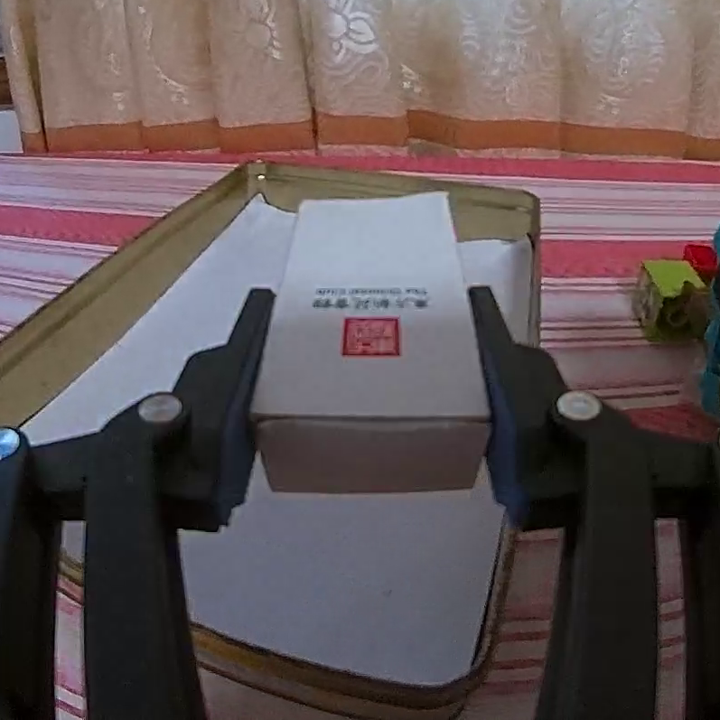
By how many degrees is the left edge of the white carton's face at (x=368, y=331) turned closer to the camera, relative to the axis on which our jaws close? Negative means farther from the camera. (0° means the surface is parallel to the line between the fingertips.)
-1
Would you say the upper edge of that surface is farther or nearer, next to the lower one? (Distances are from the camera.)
Farther
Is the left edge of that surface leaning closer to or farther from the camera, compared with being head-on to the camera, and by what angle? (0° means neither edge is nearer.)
Farther by 1°
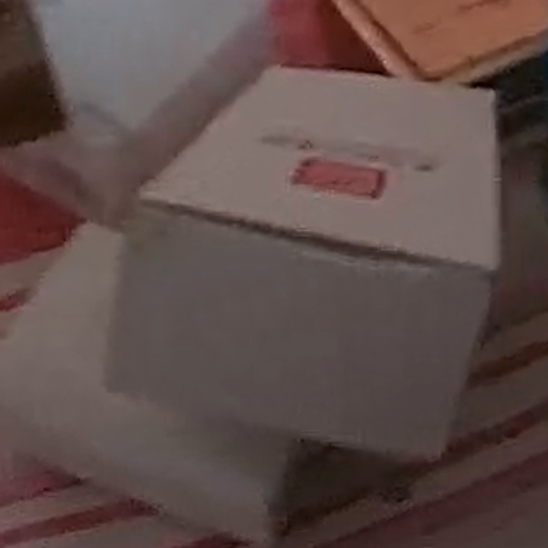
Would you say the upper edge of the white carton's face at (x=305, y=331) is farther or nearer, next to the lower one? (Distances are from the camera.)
Nearer
